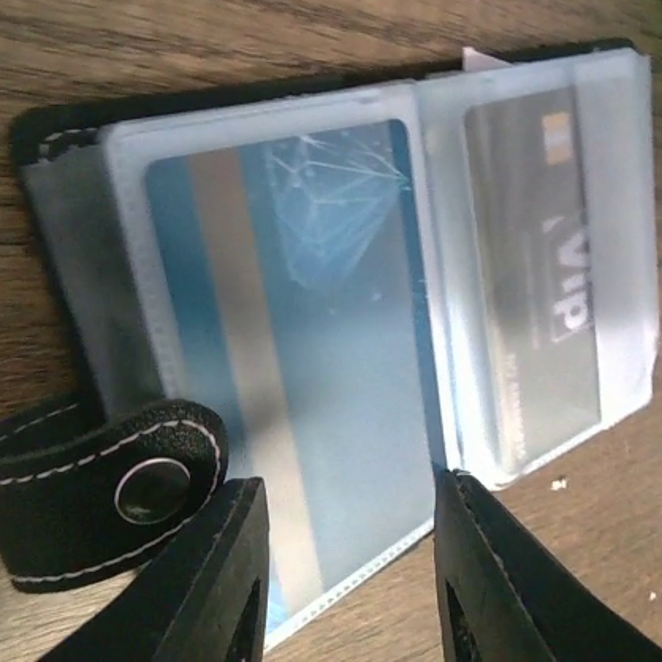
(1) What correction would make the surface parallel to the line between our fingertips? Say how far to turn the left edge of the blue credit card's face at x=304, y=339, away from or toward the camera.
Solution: Turn it away from the camera by 37°
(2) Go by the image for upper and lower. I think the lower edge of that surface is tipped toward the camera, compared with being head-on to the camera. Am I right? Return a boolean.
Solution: False
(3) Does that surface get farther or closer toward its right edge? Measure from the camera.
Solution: Farther
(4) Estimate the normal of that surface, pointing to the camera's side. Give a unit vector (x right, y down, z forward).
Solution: x=0.58, y=0.17, z=-0.80
